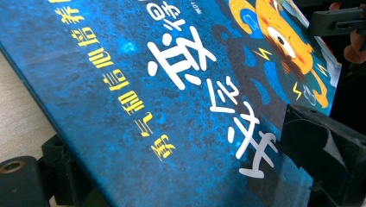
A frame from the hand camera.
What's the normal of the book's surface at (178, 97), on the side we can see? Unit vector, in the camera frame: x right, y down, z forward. [0.48, -0.38, -0.79]
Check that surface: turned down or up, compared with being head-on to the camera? Up.
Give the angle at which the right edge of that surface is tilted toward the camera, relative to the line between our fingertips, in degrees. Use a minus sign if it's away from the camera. -28
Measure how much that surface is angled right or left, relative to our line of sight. Right by 30°.
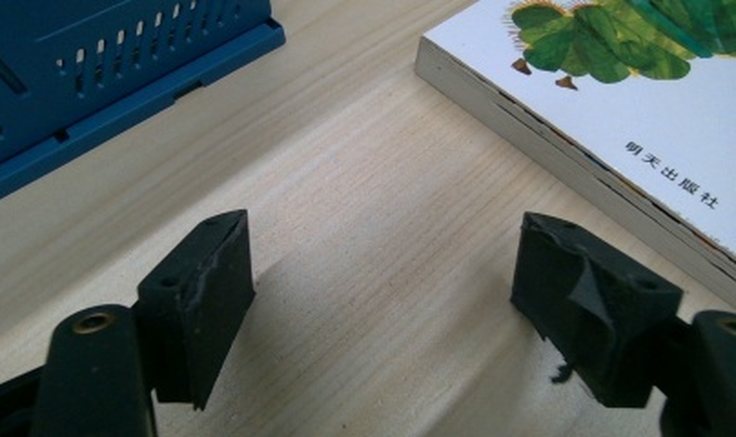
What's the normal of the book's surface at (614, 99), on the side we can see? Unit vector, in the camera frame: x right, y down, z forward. [0.05, -0.47, -0.88]
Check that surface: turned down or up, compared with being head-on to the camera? Up.
